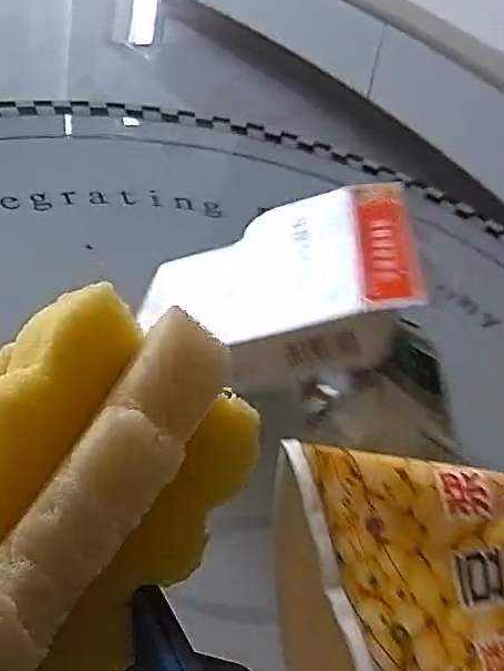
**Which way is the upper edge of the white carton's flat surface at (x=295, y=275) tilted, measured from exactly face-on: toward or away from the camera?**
Away

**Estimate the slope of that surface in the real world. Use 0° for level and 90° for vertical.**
39 degrees

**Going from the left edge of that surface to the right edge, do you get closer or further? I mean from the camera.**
Closer

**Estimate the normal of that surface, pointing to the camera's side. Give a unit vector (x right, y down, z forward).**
(-0.37, -0.73, -0.57)

